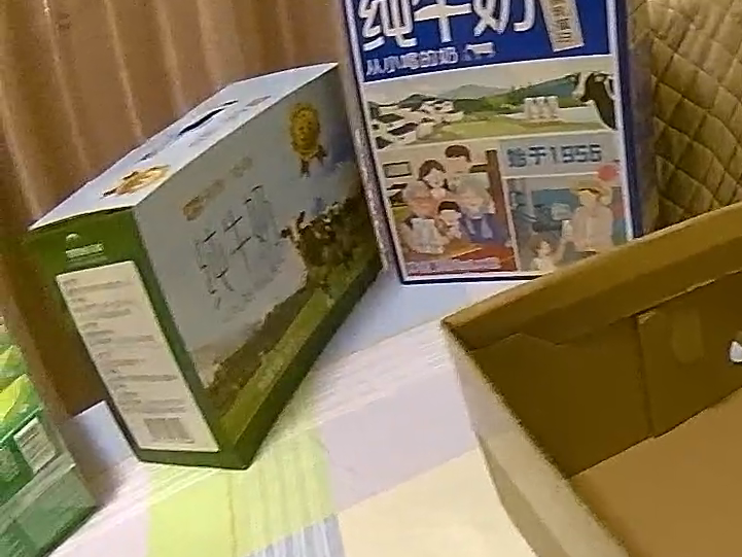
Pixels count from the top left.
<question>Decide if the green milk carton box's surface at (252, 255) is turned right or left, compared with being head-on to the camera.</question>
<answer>Right</answer>
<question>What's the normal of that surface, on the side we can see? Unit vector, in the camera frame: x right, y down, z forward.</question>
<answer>x=0.86, y=-0.04, z=-0.51</answer>
